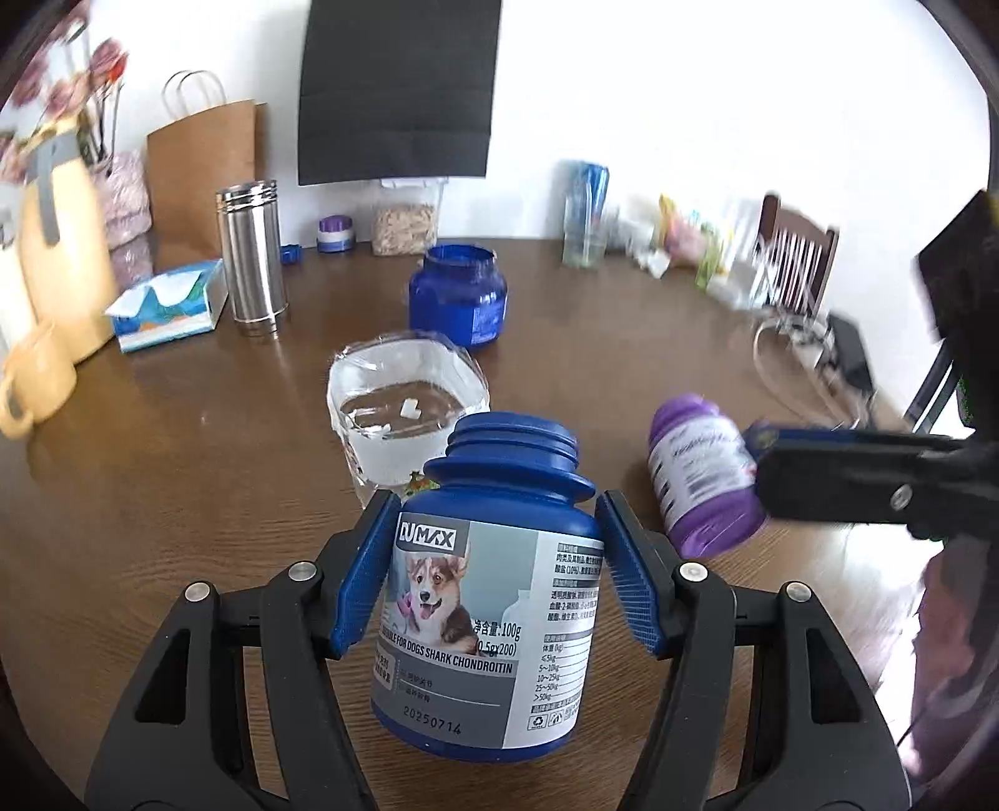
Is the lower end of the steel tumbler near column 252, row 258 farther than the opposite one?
yes
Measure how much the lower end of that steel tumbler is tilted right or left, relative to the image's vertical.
7 degrees right
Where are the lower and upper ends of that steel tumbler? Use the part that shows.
column 265, row 333 and column 246, row 182
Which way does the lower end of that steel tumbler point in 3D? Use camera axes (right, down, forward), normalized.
(-0.12, 0.78, 0.62)
